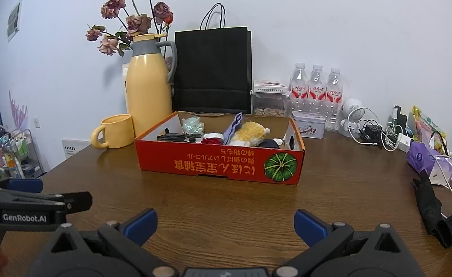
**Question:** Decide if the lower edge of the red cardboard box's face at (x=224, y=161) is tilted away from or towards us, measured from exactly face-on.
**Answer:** Away.

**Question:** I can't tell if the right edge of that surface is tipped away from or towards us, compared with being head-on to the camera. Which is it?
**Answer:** Towards.

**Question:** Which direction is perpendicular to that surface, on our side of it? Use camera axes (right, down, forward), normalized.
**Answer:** (-0.18, 0.40, -0.90)

